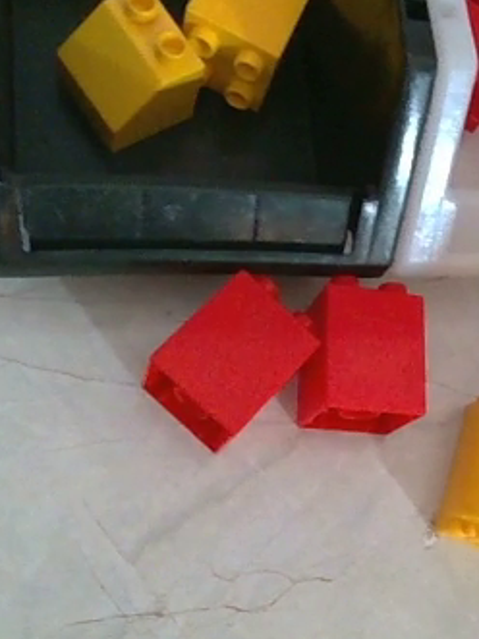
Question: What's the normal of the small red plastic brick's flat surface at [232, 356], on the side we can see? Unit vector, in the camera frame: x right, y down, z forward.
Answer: [0.19, -0.31, -0.93]

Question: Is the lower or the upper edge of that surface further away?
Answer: Upper.

